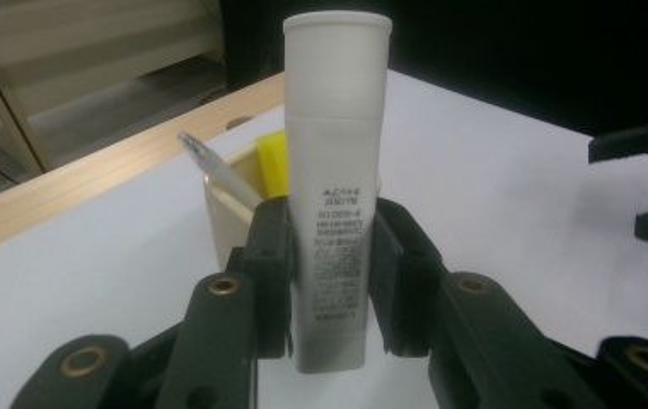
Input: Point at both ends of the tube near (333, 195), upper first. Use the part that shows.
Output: (339, 12) and (326, 374)
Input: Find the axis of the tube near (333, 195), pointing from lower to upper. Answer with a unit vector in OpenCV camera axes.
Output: [0.03, -0.96, -0.27]
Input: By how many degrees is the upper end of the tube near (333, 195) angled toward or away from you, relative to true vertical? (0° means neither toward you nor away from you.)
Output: 27 degrees away
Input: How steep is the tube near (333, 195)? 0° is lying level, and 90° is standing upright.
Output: 62 degrees
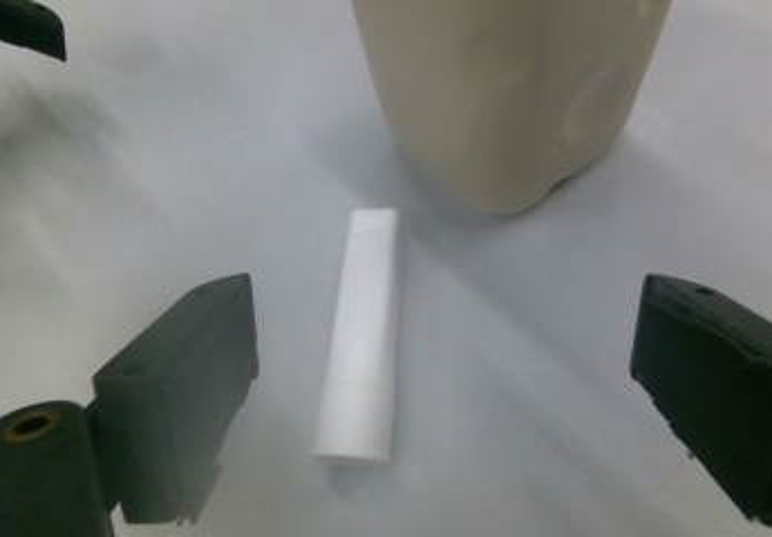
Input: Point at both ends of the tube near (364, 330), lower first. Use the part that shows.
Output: (348, 460) and (378, 207)
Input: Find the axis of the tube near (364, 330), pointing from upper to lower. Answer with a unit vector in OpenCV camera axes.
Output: [-0.09, 0.88, -0.47]
